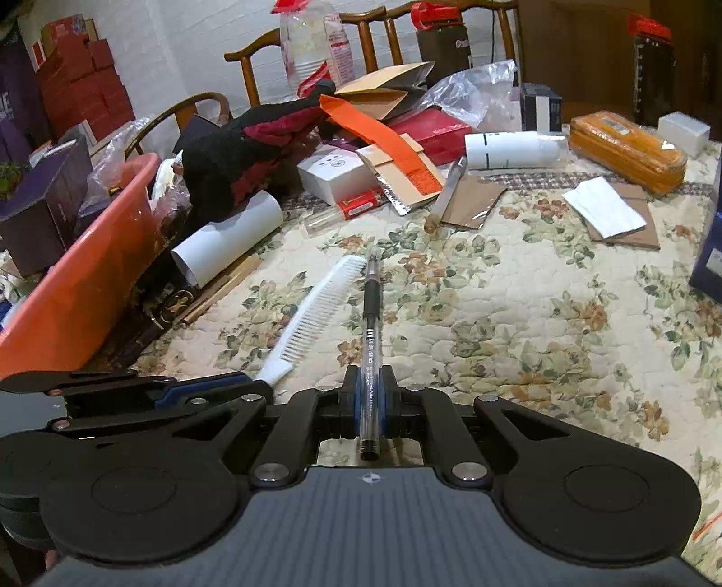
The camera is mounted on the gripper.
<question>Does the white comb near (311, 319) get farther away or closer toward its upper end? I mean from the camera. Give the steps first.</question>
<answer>Ends: upper (359, 253); lower (264, 385)
Axis, lower to upper (right, down, forward): [0.46, -0.70, 0.55]
Result: farther away</answer>
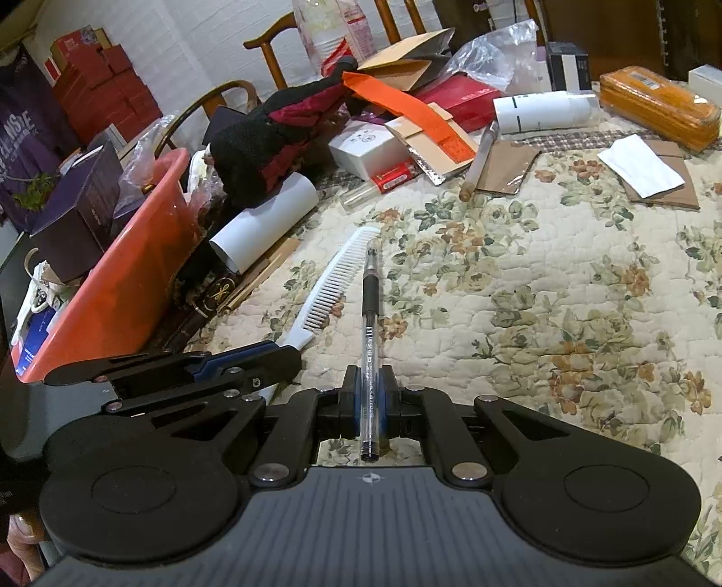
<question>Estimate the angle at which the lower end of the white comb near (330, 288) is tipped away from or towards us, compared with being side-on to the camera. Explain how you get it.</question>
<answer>Ends: lower (290, 352); upper (371, 224)
Axis, upper to lower (right, down, forward): [-0.44, 0.76, -0.47]
Result: towards by 28°</answer>
